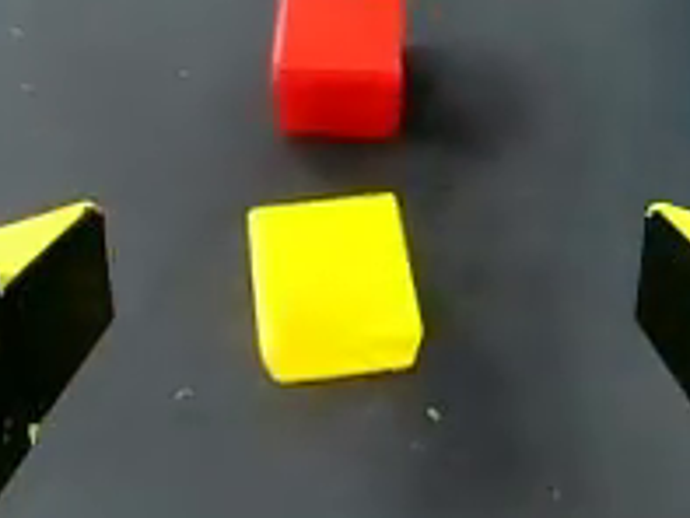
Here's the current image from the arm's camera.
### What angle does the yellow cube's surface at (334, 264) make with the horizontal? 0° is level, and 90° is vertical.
2°

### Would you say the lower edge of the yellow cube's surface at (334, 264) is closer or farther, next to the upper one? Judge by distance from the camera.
closer

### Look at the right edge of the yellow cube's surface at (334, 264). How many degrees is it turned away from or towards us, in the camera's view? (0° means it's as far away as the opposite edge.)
0°

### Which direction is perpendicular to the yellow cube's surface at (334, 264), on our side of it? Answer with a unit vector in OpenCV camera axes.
x=0.01, y=-0.37, z=-0.93

